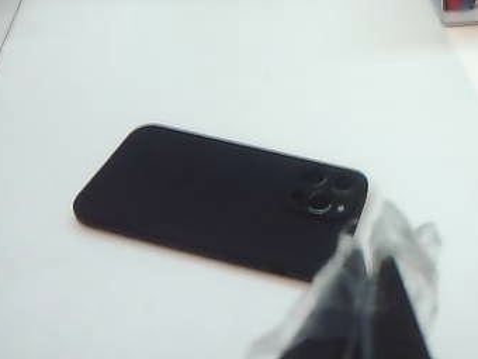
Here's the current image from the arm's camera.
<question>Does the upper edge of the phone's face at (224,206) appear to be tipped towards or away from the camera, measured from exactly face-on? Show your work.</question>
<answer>Normal (right, down, forward): x=-0.09, y=-0.63, z=-0.77
Result: away</answer>
